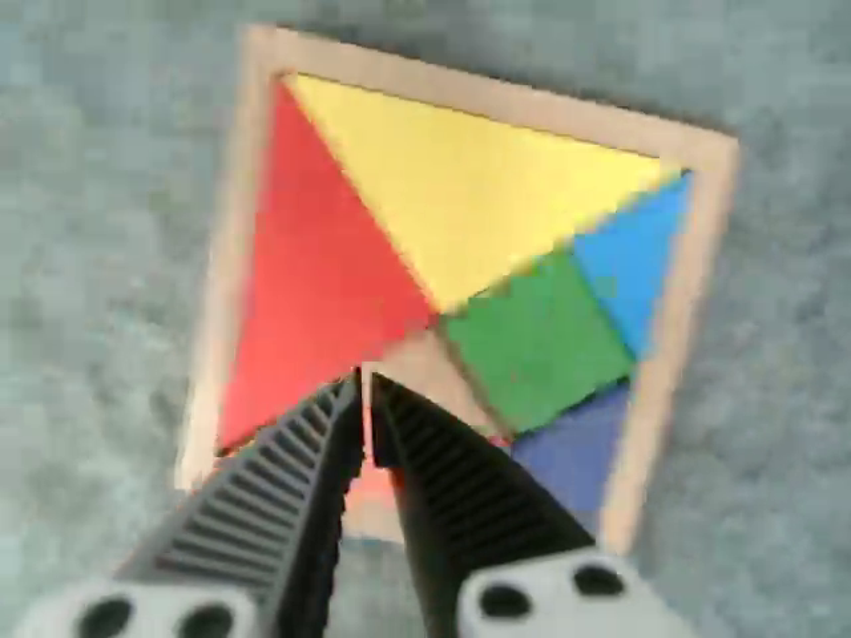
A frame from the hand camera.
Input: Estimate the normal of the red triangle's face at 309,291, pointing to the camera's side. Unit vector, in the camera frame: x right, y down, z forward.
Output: (-0.11, 0.14, -0.98)
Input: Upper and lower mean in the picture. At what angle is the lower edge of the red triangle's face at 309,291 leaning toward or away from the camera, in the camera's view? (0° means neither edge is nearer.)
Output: Away from the camera by 6°.
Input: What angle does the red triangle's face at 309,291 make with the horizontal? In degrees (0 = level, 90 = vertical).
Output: 2°.
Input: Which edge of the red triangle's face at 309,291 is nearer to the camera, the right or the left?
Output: The right edge.
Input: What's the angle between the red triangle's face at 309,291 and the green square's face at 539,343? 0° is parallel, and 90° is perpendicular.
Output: 3°.
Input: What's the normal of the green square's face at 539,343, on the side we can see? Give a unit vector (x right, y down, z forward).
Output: (-0.06, 0.14, -0.99)
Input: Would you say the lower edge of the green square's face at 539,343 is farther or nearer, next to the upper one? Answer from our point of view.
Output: Farther.
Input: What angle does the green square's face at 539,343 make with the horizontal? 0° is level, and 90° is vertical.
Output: 1°.
